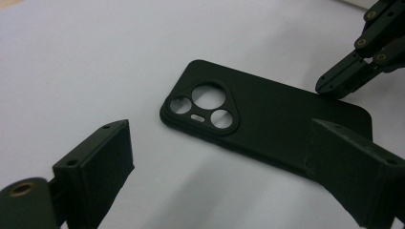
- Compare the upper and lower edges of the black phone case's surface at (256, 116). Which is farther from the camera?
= upper
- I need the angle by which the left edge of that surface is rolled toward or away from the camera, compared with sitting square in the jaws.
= toward by 3 deg
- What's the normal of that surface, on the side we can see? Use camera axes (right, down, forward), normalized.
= x=0.05, y=-0.55, z=-0.84
